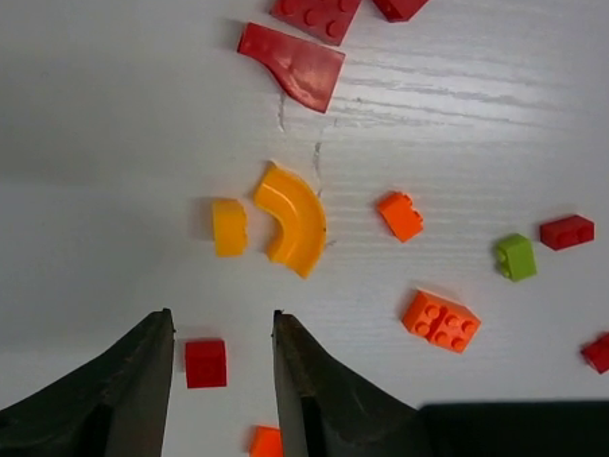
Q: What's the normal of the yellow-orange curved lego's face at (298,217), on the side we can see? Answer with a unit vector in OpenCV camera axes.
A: [0.13, 0.36, -0.92]
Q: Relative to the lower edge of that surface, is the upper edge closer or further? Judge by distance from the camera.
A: closer
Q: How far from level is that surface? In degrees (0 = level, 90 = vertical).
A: 4 degrees
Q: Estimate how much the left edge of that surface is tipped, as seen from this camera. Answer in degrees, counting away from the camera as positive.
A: -7
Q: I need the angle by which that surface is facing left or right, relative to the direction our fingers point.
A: right by 1 degree
